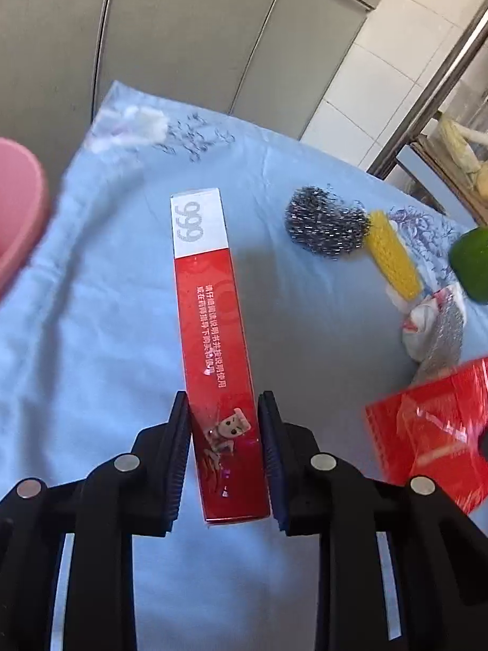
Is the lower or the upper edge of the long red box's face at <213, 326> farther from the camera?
upper
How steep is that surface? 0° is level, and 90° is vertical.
30 degrees
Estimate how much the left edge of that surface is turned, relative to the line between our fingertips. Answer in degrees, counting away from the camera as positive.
9
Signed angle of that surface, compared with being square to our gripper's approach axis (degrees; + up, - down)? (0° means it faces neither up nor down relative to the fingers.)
32
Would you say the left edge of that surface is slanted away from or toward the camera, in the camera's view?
away
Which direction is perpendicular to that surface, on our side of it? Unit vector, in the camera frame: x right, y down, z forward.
x=-0.09, y=-0.27, z=-0.96
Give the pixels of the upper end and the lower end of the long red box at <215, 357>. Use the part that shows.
<195, 190> and <238, 522>
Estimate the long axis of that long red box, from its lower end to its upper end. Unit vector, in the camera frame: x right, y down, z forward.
x=-0.15, y=-0.94, z=0.29
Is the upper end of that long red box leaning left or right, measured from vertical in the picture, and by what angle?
8 degrees left
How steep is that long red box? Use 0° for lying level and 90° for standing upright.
7 degrees
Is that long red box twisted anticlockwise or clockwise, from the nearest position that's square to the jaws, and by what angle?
10 degrees anticlockwise
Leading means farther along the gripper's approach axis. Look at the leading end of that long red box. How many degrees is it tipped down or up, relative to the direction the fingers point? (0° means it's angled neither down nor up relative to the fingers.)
56 degrees up
